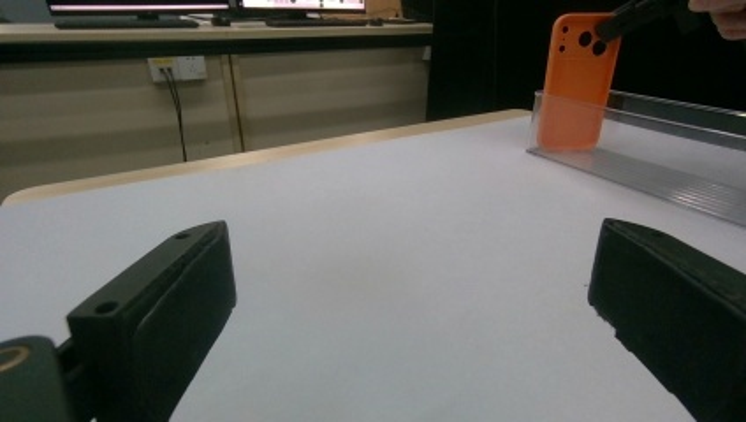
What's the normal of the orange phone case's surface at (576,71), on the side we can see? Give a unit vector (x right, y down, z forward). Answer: [-0.09, 0.38, -0.92]
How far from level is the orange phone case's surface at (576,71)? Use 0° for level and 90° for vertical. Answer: 84 degrees.
